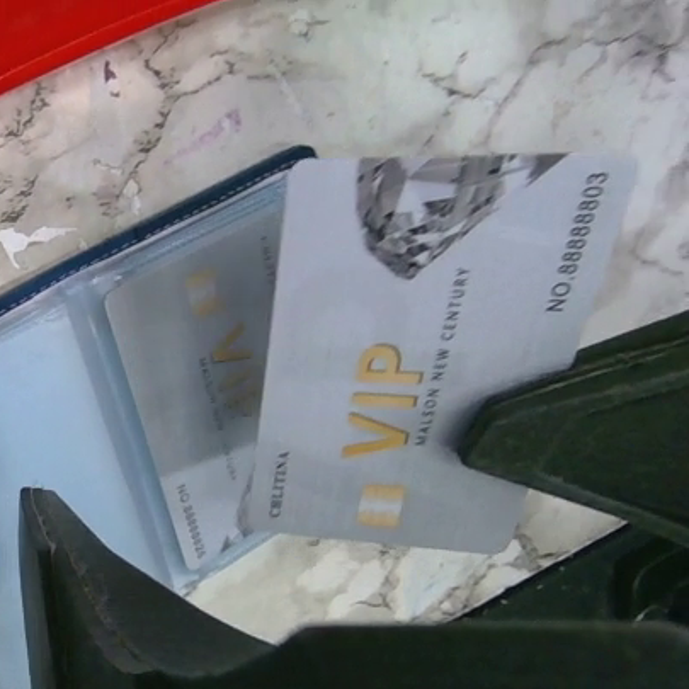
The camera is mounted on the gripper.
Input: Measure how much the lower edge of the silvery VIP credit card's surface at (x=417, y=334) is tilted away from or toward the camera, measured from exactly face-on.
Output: 22 degrees away
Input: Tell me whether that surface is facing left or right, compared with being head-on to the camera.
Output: right
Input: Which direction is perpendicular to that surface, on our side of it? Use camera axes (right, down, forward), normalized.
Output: x=0.20, y=0.38, z=-0.91
